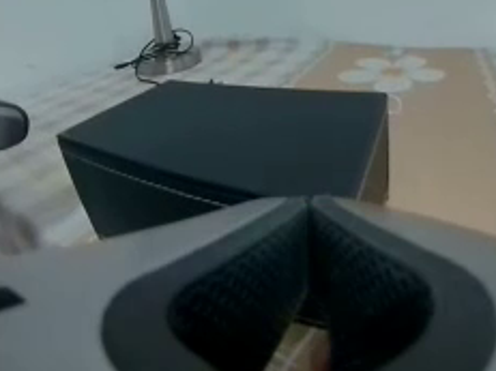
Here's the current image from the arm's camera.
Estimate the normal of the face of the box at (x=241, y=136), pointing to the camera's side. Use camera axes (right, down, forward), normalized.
(-0.19, -0.77, -0.61)
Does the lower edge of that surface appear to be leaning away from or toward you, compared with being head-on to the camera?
toward
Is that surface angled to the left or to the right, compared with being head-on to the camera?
left
